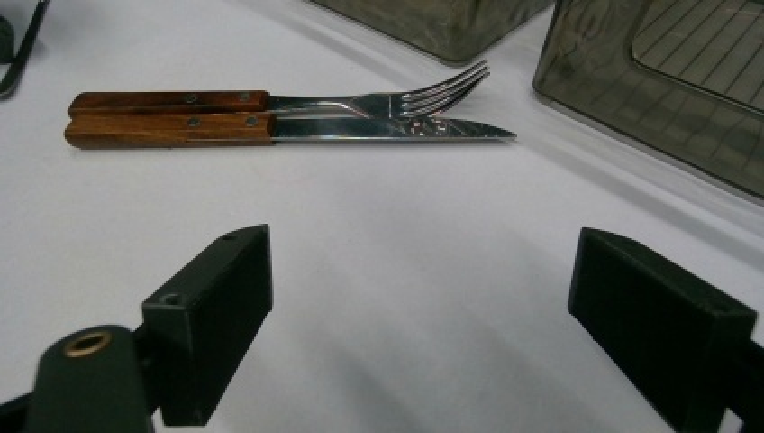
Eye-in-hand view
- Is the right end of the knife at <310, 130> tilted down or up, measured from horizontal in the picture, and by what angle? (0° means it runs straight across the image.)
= 0°
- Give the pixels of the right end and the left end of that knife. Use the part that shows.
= <514, 131> and <64, 130>
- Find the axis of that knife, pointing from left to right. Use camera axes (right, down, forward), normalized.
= [1.00, 0.01, -0.03]
